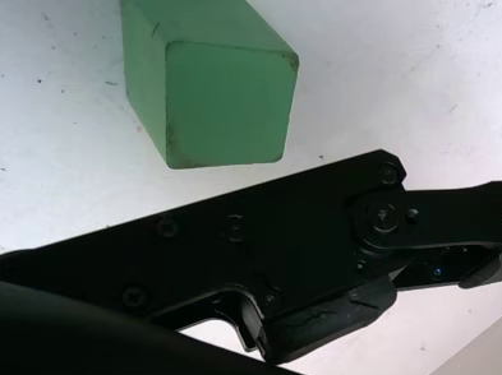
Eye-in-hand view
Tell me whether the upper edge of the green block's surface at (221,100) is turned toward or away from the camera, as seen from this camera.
toward
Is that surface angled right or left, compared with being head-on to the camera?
right
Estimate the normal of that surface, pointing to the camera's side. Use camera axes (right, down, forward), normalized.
x=0.39, y=0.57, z=-0.72
